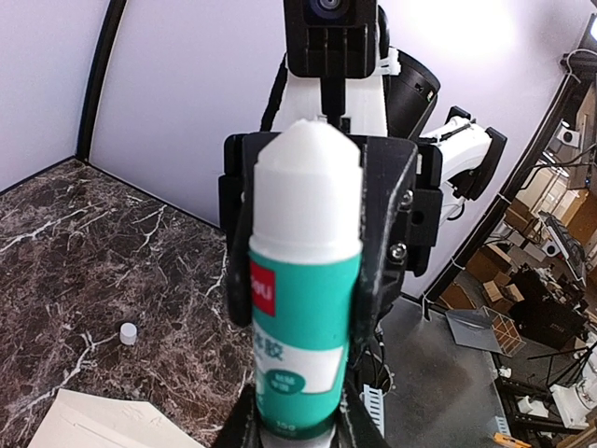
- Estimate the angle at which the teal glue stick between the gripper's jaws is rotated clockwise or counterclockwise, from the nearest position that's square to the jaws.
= 3 deg clockwise
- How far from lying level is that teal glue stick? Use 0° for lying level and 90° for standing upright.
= 63 deg
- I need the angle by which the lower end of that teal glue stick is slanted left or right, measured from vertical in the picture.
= 3 deg left
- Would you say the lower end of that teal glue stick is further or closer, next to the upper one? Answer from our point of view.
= further
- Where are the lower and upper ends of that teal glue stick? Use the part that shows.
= (295, 442) and (310, 121)
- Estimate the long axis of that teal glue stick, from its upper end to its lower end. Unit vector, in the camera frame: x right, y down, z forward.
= (-0.03, 0.97, 0.26)
